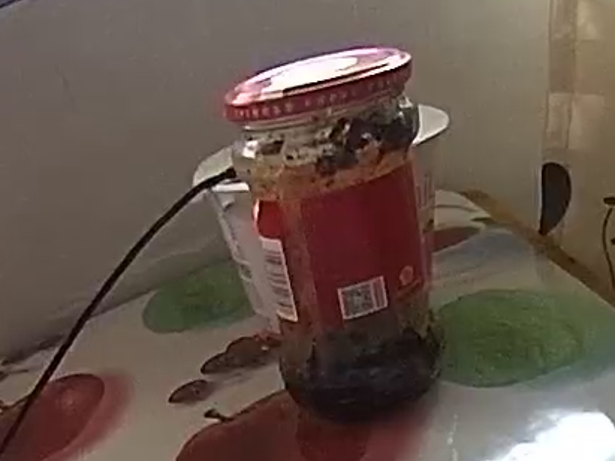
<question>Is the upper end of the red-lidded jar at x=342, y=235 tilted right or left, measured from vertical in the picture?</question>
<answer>left</answer>
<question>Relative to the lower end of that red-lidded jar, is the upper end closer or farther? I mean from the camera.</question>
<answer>closer</answer>
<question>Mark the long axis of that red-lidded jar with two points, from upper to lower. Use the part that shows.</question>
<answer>x=321, y=55 and x=374, y=417</answer>
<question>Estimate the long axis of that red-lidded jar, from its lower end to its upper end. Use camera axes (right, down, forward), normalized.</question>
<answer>[-0.20, -0.93, -0.32]</answer>
